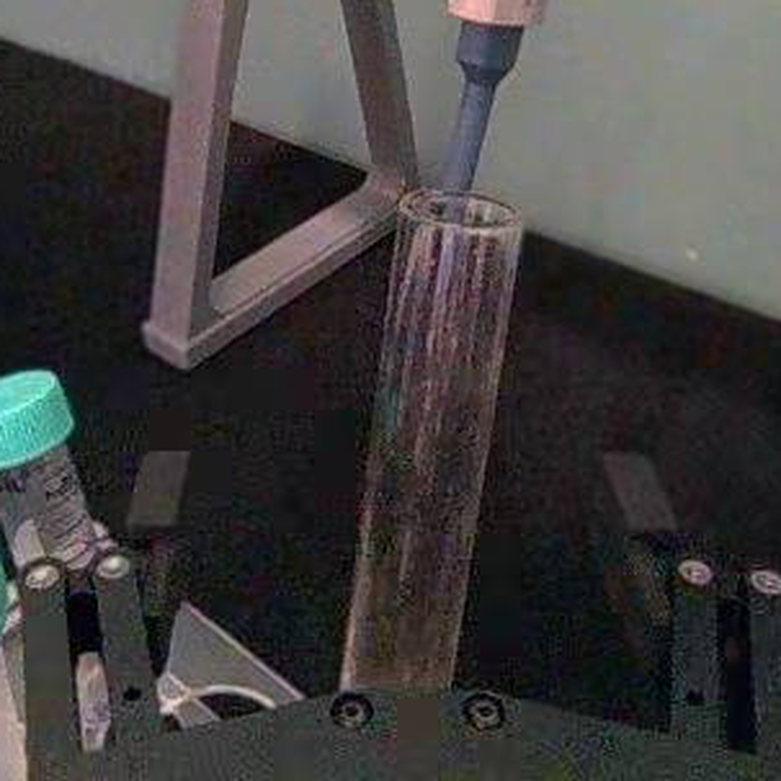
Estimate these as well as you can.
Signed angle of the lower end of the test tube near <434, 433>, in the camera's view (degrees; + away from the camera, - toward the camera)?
29
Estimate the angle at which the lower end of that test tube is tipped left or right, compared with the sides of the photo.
left by 8 degrees
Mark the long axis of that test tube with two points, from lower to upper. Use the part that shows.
<398, 699> and <466, 193>
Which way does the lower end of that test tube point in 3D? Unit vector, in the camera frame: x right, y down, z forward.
(-0.11, 0.90, 0.43)
